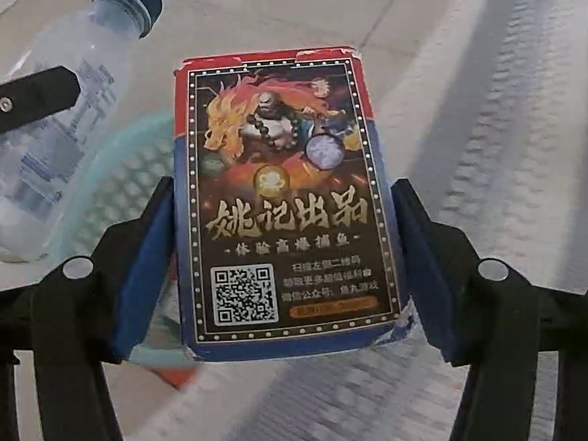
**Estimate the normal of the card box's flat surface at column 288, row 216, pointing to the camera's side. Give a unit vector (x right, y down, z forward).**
x=0.02, y=-0.29, z=-0.96

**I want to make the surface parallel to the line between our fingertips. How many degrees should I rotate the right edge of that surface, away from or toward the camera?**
0°

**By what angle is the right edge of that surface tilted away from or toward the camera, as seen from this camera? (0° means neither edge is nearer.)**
away by 1°

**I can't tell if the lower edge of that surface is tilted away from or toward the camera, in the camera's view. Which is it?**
toward

